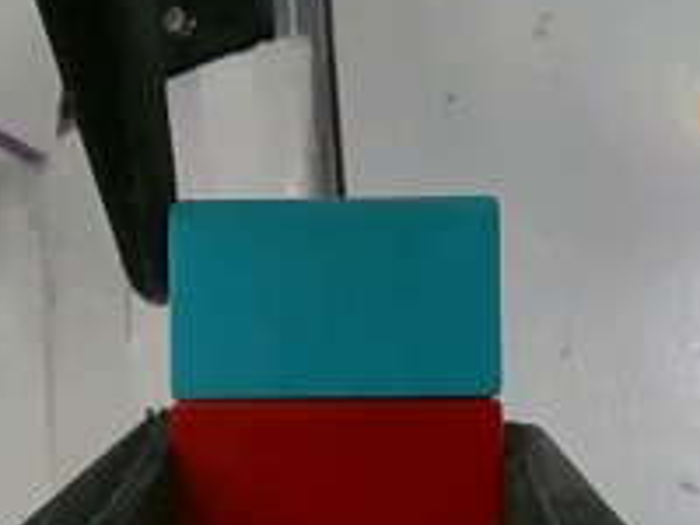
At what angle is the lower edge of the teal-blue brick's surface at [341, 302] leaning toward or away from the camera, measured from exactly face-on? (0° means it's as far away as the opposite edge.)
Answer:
Toward by 3 deg.
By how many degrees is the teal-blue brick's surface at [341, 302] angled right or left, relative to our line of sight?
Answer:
Left by 2 deg.
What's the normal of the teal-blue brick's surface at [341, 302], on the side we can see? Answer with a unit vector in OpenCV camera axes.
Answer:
[-0.04, -0.09, -1.00]
